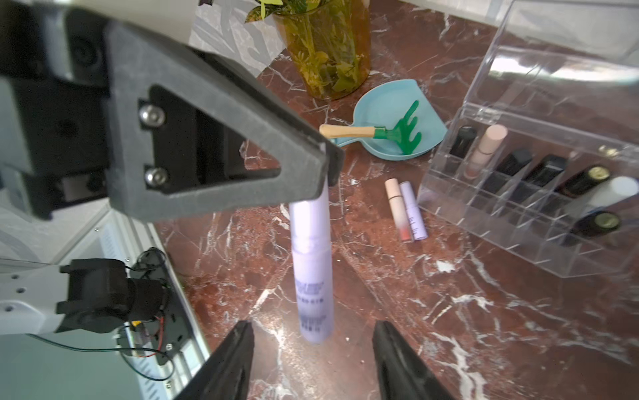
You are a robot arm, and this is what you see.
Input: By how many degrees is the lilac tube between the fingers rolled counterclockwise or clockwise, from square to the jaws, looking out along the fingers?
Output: Counterclockwise by 4°.
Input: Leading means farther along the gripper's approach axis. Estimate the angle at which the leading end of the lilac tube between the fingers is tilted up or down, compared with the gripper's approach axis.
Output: Up by 75°.
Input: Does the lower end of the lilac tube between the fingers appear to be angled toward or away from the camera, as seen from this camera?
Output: Away.
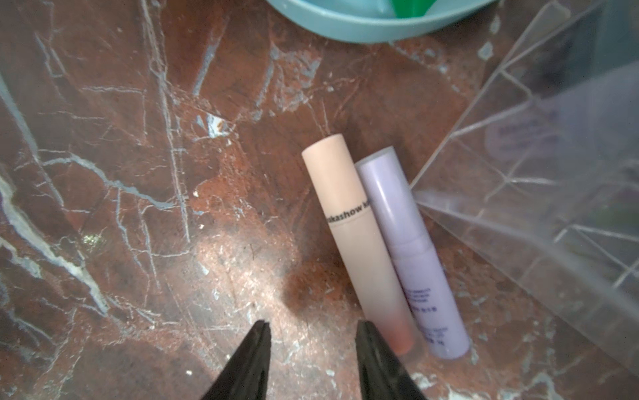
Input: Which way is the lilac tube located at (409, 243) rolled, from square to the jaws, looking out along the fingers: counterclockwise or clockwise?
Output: Counterclockwise.
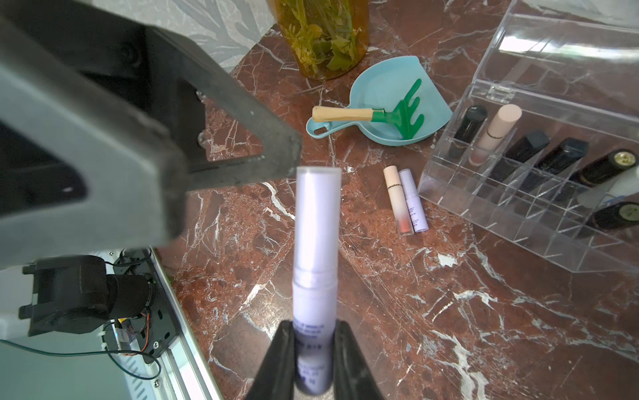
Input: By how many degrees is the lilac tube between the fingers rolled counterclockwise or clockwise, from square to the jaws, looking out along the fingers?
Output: Clockwise by 1°.
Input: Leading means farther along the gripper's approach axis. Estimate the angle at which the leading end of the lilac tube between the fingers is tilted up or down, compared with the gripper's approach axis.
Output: Up by 67°.
